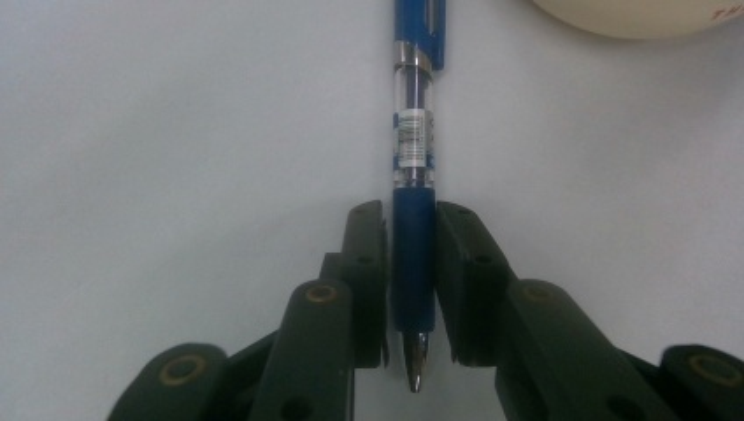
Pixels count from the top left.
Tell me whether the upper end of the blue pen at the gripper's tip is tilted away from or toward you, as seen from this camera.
Away.
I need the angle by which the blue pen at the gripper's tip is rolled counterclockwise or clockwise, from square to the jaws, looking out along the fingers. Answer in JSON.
{"direction": "CW", "degrees": 1}
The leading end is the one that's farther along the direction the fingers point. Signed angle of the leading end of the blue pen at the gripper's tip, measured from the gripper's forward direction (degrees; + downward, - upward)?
-64
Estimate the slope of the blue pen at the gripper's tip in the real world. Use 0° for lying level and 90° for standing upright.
1 deg.
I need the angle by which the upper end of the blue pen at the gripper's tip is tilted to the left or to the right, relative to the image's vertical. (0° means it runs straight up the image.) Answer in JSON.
{"direction": "none", "degrees": 0}
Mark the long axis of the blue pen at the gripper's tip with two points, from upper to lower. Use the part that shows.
[415, 0] and [412, 390]
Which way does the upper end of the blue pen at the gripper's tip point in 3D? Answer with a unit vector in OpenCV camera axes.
x=0.02, y=-0.99, z=0.12
